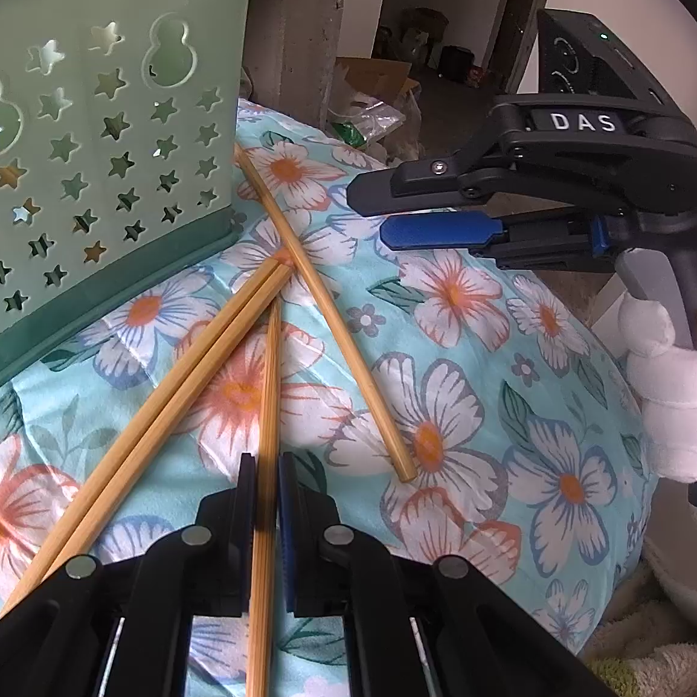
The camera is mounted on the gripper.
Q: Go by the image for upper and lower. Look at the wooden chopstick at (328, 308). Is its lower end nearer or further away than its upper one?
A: Nearer.
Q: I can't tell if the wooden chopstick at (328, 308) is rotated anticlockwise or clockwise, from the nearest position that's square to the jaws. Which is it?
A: Anticlockwise.
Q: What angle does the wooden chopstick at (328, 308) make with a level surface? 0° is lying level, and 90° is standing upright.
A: 5 degrees.
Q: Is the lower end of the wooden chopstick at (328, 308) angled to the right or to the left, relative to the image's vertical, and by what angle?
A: Right by 28 degrees.
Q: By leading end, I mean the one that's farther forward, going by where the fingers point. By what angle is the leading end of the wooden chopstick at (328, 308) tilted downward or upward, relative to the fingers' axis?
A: Up by 49 degrees.
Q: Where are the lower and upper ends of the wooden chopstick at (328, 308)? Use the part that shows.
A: (410, 481) and (233, 143)
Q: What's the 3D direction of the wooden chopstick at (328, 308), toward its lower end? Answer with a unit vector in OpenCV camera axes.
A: (0.42, 0.83, -0.38)
